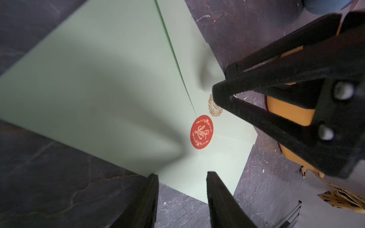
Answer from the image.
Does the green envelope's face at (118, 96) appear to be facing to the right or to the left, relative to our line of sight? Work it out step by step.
Normal (right, down, forward): [0.59, 0.16, -0.79]
Result: to the right
